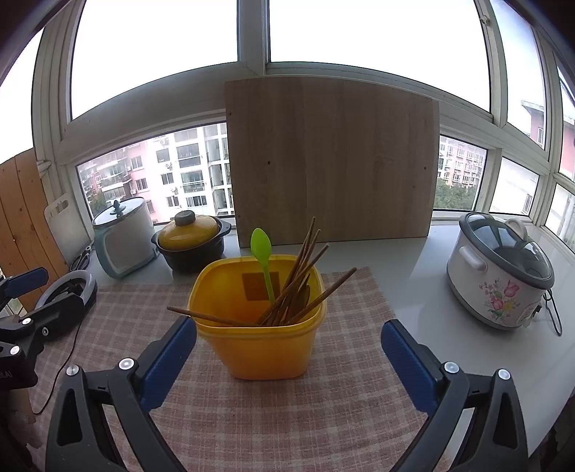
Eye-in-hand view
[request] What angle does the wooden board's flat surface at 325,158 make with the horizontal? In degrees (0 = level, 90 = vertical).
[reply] 83°
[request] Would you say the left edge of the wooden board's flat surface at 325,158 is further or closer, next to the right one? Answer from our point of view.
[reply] closer
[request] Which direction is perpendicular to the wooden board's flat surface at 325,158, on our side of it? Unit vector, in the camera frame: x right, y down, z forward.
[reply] (0.07, 0.39, -0.92)
